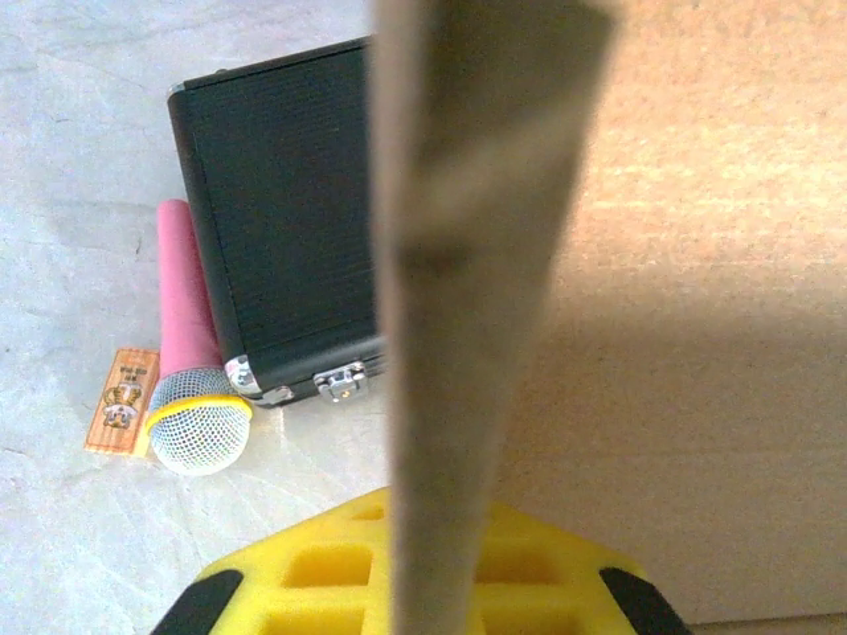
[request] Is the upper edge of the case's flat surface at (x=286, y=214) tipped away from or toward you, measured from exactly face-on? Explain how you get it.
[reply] Normal (right, down, forward): [0.01, -0.38, -0.93]
Result: Away from me.
